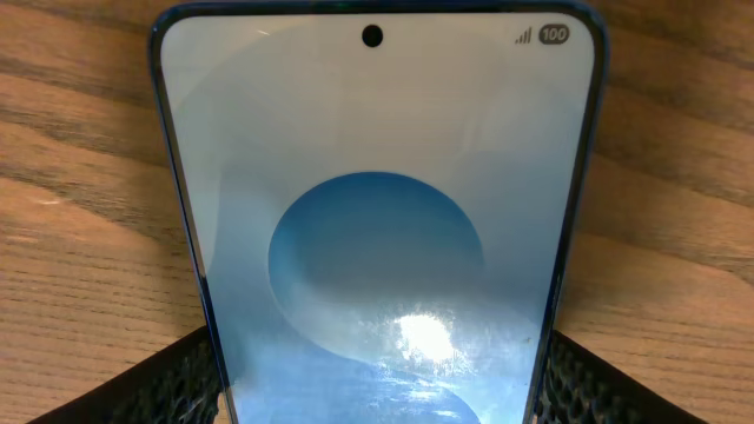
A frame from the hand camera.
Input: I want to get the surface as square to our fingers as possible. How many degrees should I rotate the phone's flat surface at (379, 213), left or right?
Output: Turn it 1° right
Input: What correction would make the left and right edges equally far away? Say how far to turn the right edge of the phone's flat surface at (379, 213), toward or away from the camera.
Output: Turn it 2° away from the camera
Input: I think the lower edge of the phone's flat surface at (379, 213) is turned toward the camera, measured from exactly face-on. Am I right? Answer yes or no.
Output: No
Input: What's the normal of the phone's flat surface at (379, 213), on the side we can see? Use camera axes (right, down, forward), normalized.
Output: [-0.03, 0.38, -0.92]
